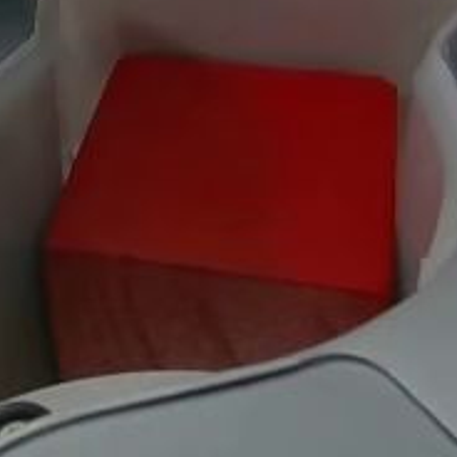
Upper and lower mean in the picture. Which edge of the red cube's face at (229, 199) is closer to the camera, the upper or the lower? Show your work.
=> Normal (right, down, forward): [-0.01, -0.66, -0.75]
Result: the lower edge
